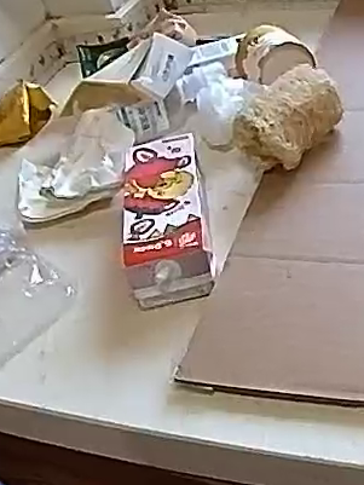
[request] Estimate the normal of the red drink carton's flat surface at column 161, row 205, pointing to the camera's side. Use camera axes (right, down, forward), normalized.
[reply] x=-0.25, y=-0.75, z=-0.61
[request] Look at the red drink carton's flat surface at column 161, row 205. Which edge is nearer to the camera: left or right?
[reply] Right
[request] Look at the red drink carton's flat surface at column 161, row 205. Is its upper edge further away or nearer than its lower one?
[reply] Further away
